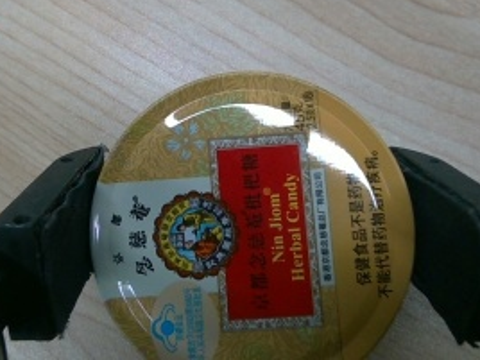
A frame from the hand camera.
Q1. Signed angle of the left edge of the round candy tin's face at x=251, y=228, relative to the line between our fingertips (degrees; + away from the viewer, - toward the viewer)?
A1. 3

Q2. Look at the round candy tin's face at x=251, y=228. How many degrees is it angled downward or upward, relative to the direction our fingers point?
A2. 25 degrees up

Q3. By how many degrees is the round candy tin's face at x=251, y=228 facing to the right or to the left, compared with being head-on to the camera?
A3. 4 degrees right

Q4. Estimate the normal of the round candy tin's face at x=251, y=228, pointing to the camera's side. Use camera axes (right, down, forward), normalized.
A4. [0.03, -0.04, -1.00]

